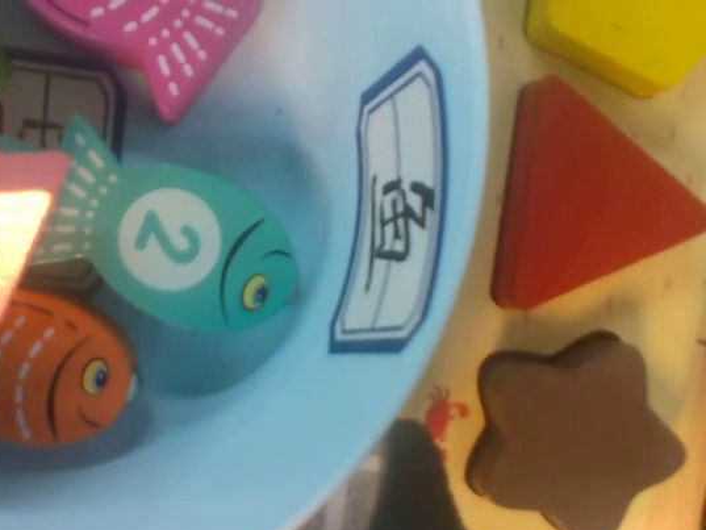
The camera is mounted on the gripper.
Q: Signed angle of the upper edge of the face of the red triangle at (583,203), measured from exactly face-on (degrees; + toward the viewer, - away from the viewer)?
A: 0
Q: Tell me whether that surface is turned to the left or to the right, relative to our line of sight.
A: Right.
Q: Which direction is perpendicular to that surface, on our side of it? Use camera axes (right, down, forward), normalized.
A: x=0.17, y=0.07, z=-0.98
